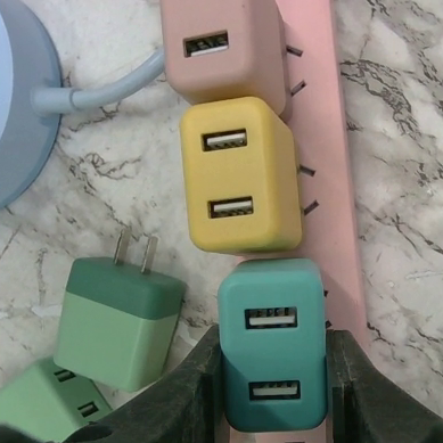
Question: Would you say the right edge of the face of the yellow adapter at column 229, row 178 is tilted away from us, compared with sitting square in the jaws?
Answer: no

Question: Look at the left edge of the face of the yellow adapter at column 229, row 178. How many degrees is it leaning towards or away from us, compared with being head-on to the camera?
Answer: away by 18 deg

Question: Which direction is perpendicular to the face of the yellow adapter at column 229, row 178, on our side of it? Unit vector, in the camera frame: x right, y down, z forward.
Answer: [-0.32, -0.05, -0.95]

